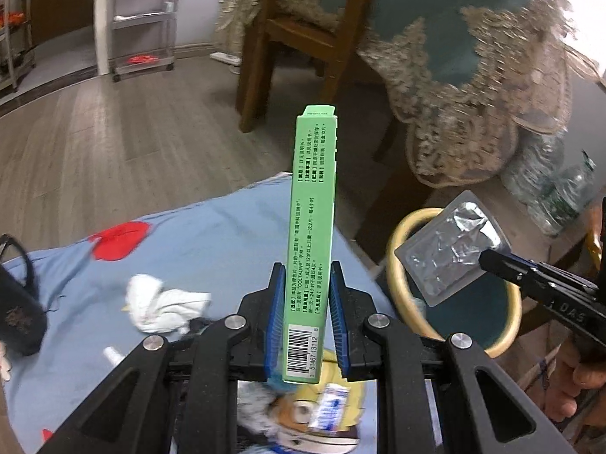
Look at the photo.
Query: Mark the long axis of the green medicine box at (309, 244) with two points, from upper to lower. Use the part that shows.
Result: (319, 105) and (298, 382)
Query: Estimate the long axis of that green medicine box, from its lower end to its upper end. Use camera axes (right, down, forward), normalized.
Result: x=0.07, y=-1.00, z=-0.03
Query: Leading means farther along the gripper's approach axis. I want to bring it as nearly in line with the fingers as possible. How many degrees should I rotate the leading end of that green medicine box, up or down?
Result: turn it down by 72 degrees
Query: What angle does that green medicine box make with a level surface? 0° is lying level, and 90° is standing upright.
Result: 39 degrees
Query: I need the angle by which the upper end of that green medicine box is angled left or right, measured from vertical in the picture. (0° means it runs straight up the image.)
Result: right by 4 degrees
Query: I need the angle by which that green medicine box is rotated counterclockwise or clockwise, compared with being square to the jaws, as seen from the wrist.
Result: clockwise by 4 degrees
